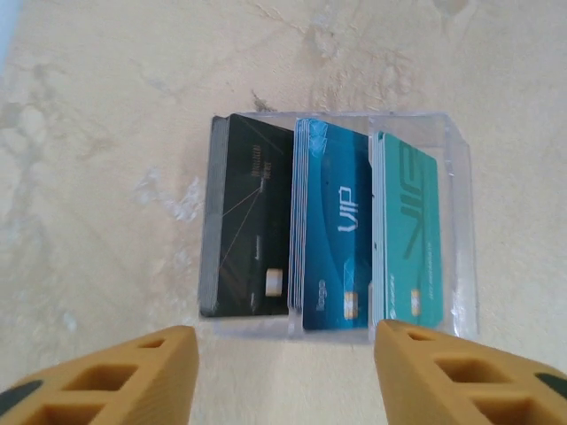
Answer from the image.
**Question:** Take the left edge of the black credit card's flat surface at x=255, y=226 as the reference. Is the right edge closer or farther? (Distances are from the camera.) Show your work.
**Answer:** Normal (right, down, forward): [0.50, -0.13, -0.86]
Result: Farther.

